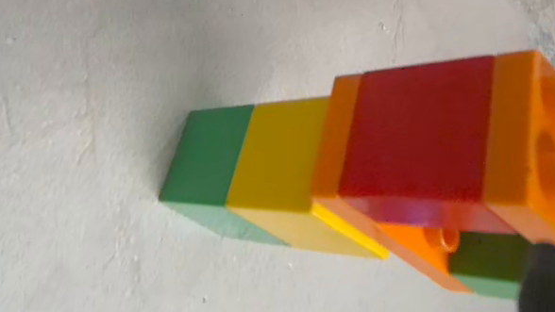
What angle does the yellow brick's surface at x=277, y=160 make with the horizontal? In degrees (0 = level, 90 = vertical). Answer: 87 degrees
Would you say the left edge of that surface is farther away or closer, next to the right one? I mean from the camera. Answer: Farther away
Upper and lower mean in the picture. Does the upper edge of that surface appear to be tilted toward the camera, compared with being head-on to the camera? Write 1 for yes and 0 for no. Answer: 0
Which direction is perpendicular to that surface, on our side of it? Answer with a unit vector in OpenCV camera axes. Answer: x=-0.69, y=-0.37, z=-0.63
